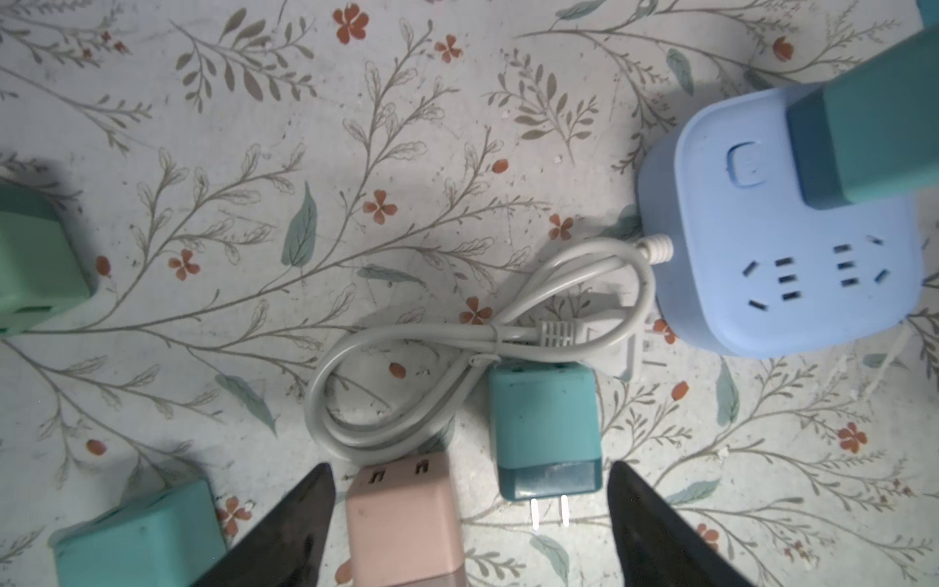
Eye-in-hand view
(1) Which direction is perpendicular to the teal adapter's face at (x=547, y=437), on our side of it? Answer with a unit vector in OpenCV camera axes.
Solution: [0.04, -0.04, -1.00]
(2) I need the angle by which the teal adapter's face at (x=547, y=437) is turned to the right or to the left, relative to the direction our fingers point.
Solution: right by 2 degrees
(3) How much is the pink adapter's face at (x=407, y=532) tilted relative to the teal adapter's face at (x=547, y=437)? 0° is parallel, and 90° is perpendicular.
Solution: 1 degree
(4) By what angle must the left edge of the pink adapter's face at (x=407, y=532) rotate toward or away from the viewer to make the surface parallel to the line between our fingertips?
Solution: turn it away from the viewer by 3 degrees
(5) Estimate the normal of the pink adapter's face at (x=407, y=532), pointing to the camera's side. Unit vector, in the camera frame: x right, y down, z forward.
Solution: [0.06, -0.05, -1.00]
